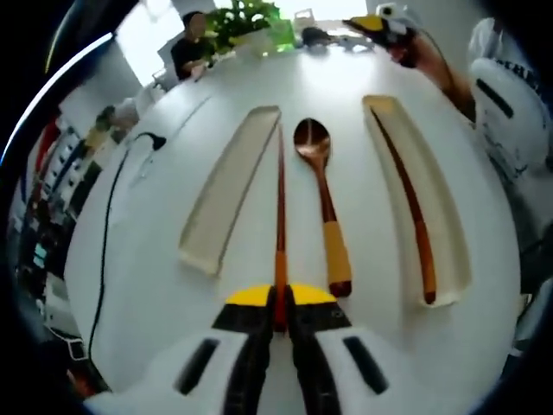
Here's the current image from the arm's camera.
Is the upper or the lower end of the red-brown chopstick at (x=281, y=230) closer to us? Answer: The lower end.
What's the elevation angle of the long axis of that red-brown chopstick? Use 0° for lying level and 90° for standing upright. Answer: 3 degrees.
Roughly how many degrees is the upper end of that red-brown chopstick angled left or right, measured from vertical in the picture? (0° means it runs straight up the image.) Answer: 0 degrees.
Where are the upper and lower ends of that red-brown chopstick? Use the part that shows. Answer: (x=281, y=127) and (x=280, y=332)
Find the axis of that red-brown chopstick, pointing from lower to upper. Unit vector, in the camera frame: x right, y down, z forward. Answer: x=0.02, y=-0.82, z=0.57
